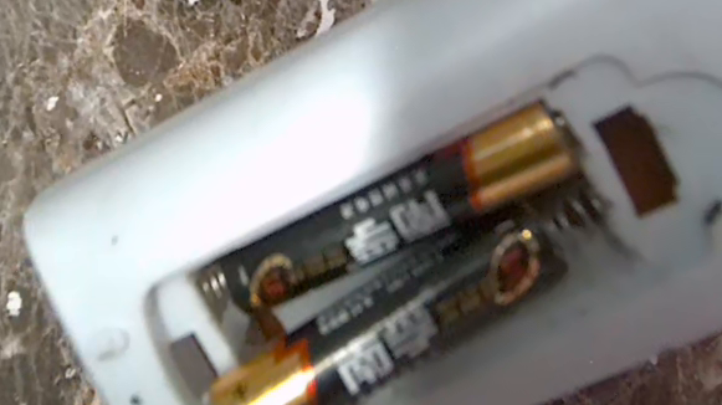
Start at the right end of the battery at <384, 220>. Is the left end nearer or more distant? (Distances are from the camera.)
more distant

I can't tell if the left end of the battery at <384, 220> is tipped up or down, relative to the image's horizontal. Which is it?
down

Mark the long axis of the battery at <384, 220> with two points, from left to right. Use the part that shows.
<205, 305> and <567, 133>

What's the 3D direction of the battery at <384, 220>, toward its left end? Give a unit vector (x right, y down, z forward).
x=-0.83, y=0.39, z=0.40

